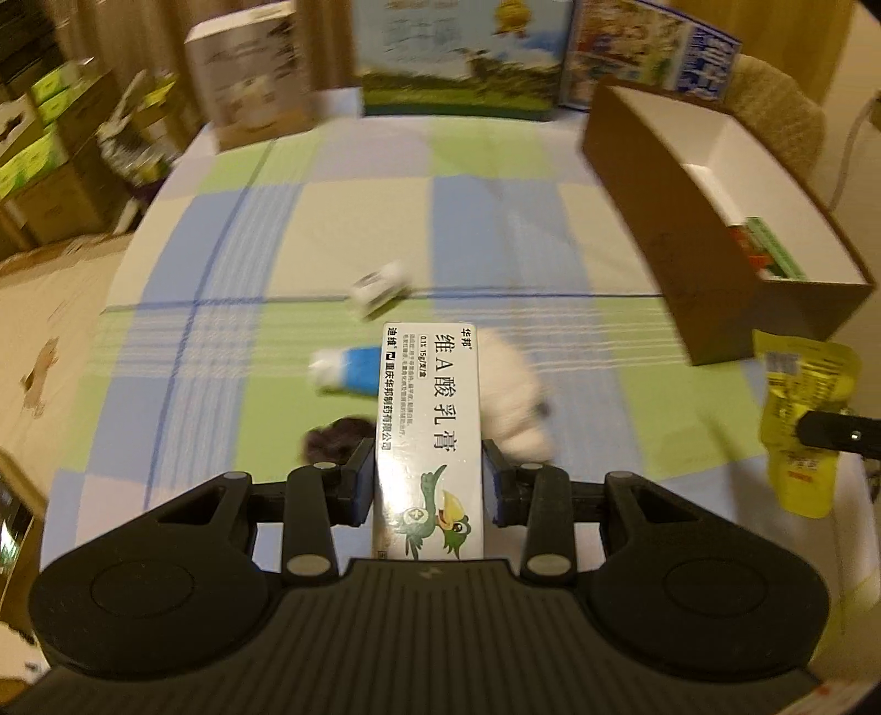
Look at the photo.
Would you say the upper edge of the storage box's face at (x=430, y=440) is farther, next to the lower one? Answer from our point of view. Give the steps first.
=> Normal (right, down, forward): x=0.04, y=-0.46, z=-0.89
Result: Yes.
